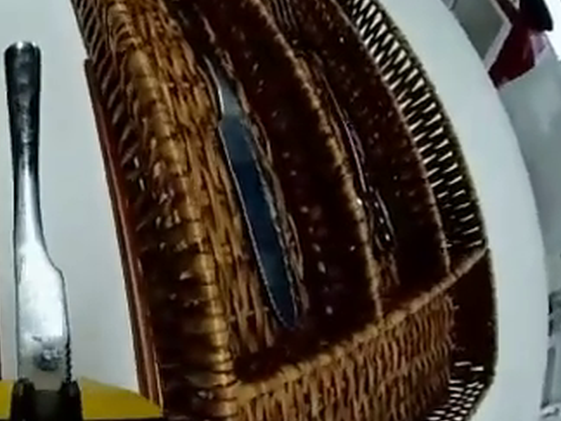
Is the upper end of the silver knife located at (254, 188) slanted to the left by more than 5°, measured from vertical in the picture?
Yes.
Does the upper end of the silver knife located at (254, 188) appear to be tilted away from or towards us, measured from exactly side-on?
Away.
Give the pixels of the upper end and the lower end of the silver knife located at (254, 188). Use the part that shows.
(204, 52) and (283, 330)
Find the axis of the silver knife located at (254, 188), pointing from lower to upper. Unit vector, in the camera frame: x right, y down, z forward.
(-0.27, -0.95, 0.17)
